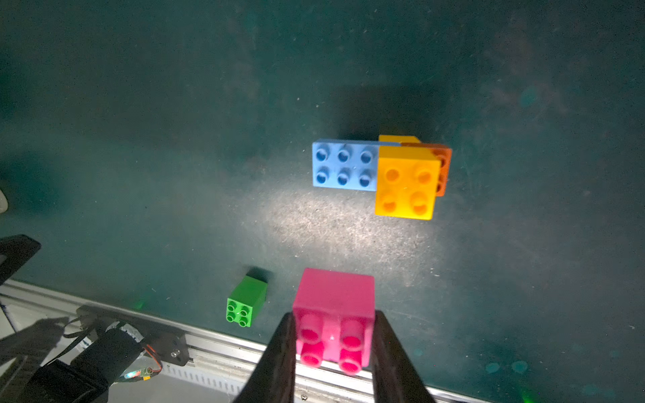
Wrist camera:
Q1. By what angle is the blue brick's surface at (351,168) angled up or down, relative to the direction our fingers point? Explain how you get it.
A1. Normal (right, down, forward): [-0.21, 0.36, -0.91]
Fingers: [0.02, -0.46, 0.89]
Result: 6 degrees up

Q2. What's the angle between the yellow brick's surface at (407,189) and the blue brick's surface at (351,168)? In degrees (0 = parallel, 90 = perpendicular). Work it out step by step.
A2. Normal (right, down, forward): [-0.18, 0.33, -0.93]
Other normal: [-0.21, 0.36, -0.91]
Result: 3 degrees

